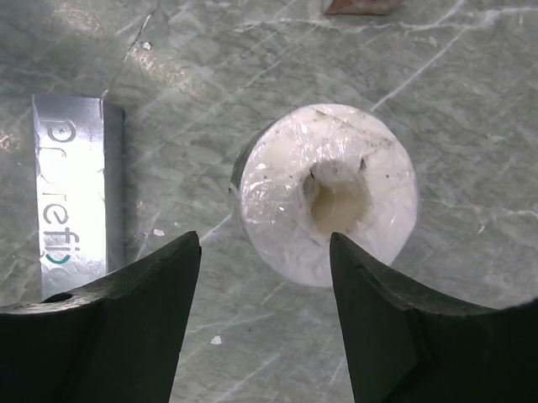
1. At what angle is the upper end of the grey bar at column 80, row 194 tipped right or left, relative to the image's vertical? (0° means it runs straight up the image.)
2° left.
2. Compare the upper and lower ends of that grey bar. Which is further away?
Lower.
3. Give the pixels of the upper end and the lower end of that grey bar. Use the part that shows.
column 78, row 94 and column 84, row 293
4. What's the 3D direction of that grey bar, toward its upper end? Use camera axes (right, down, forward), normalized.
[0.05, -0.99, -0.15]
